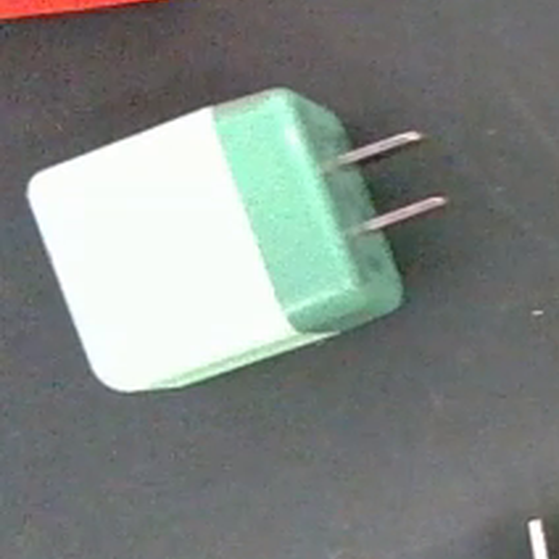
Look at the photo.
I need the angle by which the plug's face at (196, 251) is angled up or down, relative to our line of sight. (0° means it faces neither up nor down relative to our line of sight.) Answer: 4 deg up
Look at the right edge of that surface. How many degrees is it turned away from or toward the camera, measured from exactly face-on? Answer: 26 deg toward
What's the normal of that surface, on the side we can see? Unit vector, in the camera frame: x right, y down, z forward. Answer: (-0.38, -0.04, -0.92)
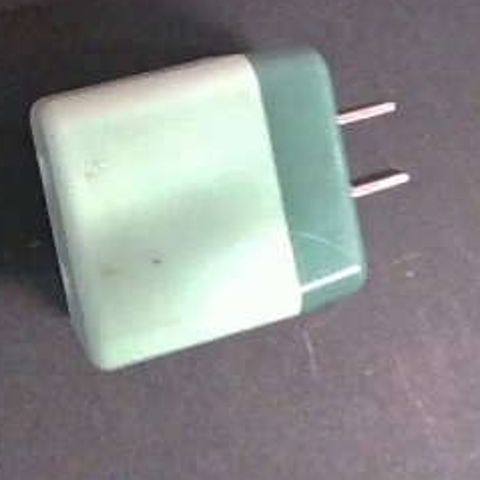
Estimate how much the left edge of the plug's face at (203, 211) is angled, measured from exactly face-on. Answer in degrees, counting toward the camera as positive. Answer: 18
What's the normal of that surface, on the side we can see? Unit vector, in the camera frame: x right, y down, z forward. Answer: (0.34, 0.19, -0.92)
